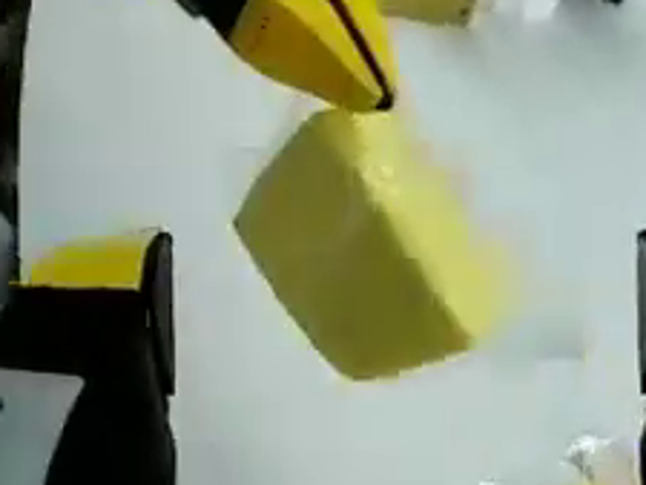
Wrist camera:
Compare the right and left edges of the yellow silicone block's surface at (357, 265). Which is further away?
the left edge
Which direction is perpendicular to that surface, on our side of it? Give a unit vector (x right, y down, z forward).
[-0.63, 0.30, -0.71]
